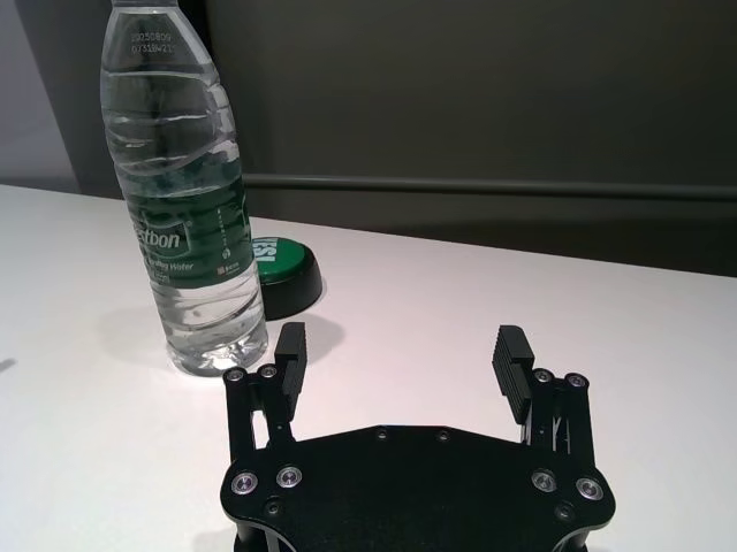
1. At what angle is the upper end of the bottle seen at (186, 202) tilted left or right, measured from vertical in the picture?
Left by 12°
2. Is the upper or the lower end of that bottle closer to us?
The upper end
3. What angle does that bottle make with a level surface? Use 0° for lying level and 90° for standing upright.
88°
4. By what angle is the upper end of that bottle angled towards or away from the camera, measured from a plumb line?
Away from the camera by 2°
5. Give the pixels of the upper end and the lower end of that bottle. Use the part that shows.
(142, 0) and (224, 372)
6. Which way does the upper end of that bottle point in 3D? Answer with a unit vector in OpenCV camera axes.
(-0.02, -0.88, -0.47)
